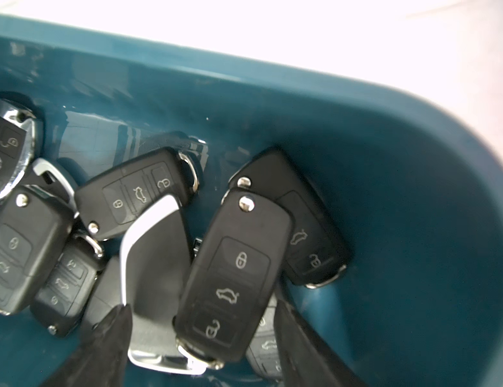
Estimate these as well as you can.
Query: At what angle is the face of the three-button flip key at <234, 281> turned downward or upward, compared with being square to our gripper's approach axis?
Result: upward by 34 degrees
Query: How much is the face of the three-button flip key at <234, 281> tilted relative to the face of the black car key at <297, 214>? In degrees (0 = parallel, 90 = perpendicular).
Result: 17 degrees
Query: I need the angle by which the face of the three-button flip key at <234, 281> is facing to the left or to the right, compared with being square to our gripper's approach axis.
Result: to the left by 1 degree
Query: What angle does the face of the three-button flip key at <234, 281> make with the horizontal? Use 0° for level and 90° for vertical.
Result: 15 degrees
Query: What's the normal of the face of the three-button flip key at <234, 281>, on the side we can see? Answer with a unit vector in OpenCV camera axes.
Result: (0.20, -0.12, -0.97)
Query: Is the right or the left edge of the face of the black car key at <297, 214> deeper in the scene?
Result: the right edge
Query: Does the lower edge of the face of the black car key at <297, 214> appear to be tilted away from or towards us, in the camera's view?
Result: away from us
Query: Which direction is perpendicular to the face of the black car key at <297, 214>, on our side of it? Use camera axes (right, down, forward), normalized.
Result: (0.09, 0.16, -0.98)
